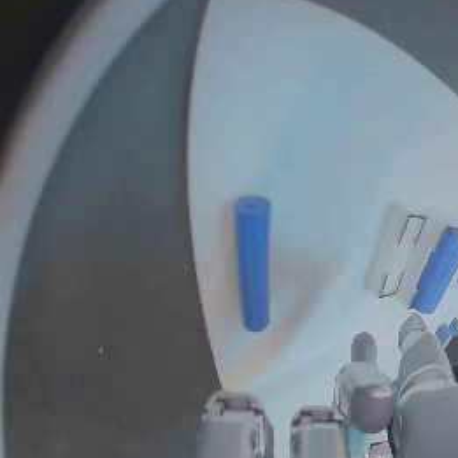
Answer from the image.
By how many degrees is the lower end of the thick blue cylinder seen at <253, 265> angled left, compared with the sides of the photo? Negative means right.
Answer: -2
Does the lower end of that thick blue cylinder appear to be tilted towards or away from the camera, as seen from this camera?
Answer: away from the camera
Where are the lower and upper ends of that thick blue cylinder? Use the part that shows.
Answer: <257, 331> and <253, 196>
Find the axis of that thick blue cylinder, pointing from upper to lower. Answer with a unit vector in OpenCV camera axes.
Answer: (0.08, 0.90, 0.42)
